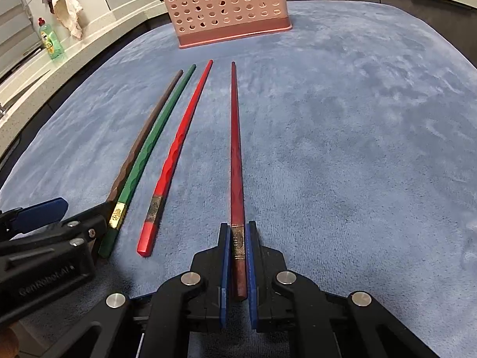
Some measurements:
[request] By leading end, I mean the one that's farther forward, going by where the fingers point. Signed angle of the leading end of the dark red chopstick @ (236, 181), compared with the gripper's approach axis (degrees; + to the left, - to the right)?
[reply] 2
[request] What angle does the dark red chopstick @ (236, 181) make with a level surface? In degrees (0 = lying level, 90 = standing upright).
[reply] 1°.
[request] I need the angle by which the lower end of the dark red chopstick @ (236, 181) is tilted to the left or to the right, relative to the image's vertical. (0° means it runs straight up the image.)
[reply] 2° to the right.
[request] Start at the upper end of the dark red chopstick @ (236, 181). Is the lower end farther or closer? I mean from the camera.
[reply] Closer.
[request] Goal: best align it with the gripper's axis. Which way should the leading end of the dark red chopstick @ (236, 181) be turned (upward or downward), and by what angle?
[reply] Turn it 33° downward.
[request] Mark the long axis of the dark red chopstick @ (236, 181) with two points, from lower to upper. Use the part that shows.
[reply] (240, 300) and (233, 62)
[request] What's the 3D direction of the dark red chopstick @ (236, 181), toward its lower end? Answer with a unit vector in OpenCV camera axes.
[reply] (0.03, 0.76, -0.65)
